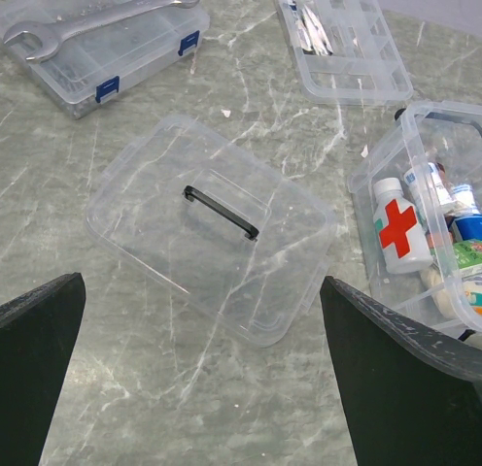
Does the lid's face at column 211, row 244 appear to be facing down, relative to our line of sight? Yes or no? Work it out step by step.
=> Normal (right, down, forward): (0.28, -0.40, -0.87)
Result: No.
